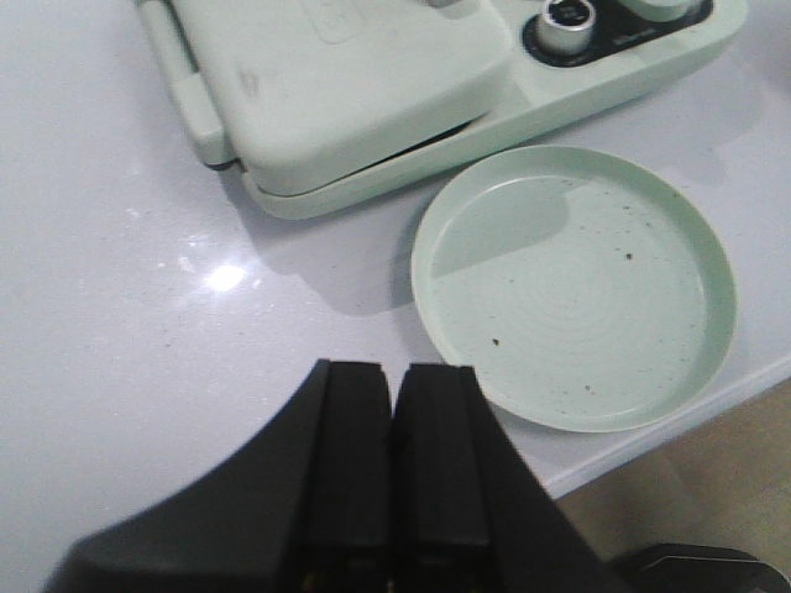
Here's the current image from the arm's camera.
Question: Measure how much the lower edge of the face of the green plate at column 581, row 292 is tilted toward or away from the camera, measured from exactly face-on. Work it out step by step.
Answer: Normal (right, down, forward): [-0.03, -0.41, -0.91]
Result: 25° toward the camera.

